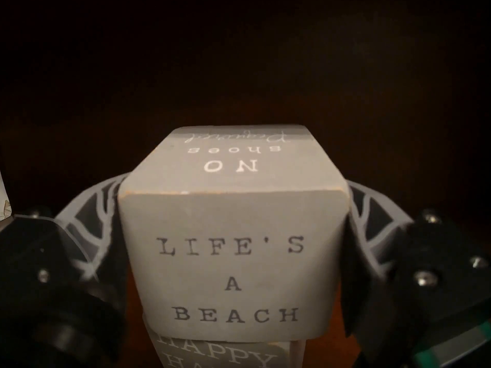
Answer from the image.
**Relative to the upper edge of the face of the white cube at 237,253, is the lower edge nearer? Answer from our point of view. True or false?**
False

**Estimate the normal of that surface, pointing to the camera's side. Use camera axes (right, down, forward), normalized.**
(0.03, 0.44, -0.90)

